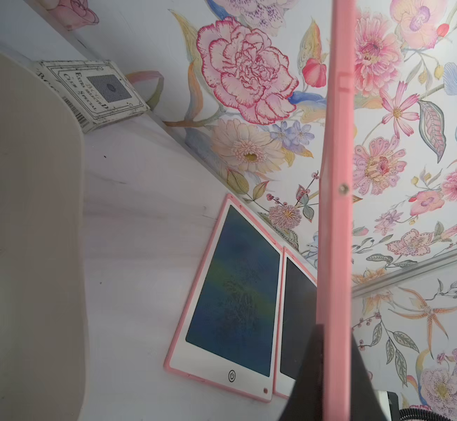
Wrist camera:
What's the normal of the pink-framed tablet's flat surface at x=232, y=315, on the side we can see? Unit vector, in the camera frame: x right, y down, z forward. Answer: (0.73, -0.38, -0.57)
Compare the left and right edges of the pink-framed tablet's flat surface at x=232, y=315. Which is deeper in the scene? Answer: the right edge
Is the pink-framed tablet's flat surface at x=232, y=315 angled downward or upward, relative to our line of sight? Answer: upward
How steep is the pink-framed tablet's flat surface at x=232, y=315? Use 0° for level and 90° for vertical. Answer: 1°
